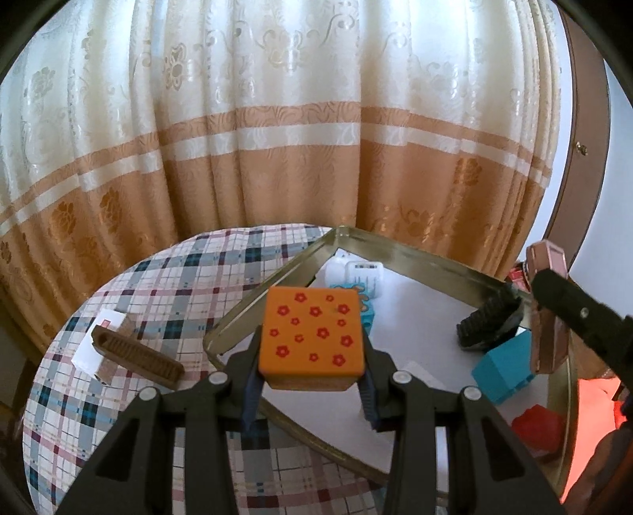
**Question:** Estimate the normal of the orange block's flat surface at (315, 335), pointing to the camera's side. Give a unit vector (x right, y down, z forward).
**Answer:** x=0.05, y=-0.64, z=-0.77

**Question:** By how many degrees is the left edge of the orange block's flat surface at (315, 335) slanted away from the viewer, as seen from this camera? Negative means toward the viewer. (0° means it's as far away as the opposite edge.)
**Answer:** -3

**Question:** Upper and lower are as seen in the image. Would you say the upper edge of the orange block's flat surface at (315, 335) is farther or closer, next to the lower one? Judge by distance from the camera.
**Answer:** farther

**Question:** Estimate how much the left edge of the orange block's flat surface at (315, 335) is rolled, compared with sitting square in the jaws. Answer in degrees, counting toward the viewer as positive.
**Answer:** 1

